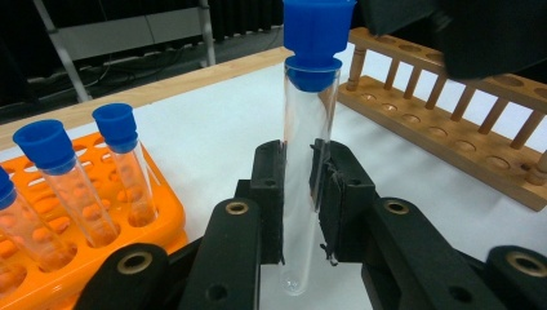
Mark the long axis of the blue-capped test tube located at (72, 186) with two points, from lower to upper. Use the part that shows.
(110, 242) and (31, 123)
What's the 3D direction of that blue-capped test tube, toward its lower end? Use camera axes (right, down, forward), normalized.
x=-0.07, y=0.72, z=0.69
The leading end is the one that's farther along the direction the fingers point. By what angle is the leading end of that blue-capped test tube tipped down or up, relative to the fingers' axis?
65° down
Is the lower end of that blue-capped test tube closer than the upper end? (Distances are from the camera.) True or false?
False
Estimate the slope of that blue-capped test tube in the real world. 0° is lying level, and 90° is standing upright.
86°
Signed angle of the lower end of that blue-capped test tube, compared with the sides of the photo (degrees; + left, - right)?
-34
